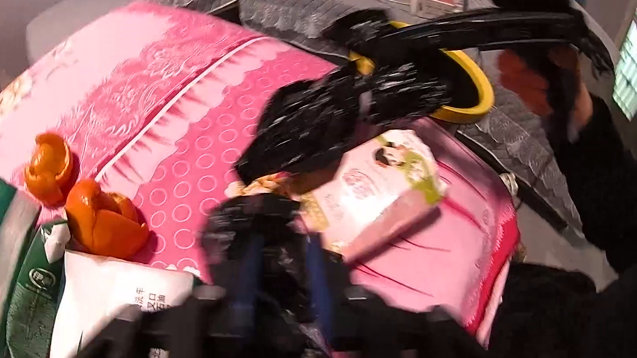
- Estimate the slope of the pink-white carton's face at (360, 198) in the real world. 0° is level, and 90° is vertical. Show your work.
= Normal (right, down, forward): x=-0.18, y=-0.28, z=-0.94
Up: x=0.14, y=-0.52, z=-0.84
Result: 24°.
